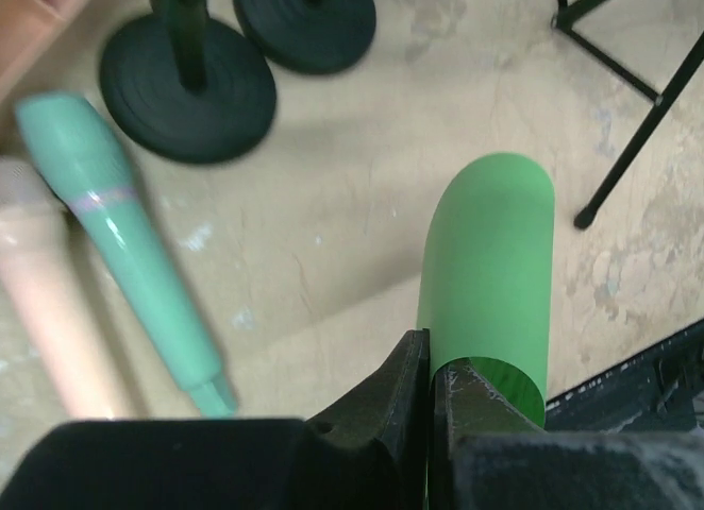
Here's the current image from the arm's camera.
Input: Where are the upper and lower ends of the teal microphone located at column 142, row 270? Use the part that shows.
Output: column 42, row 94 and column 226, row 417
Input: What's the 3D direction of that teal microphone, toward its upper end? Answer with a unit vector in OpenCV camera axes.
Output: x=-0.39, y=-0.91, z=-0.14
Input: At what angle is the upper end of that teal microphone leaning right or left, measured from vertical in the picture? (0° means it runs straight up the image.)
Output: 30° left
